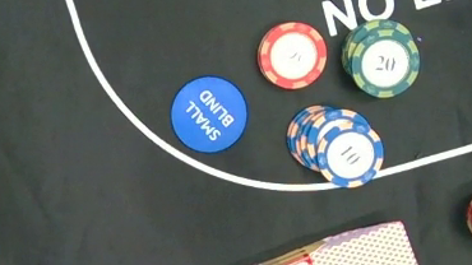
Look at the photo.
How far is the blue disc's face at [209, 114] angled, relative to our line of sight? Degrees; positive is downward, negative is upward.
0
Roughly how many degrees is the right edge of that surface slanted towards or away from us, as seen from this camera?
2 degrees away
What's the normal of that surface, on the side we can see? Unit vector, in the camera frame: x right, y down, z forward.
[0.08, 0.04, -1.00]
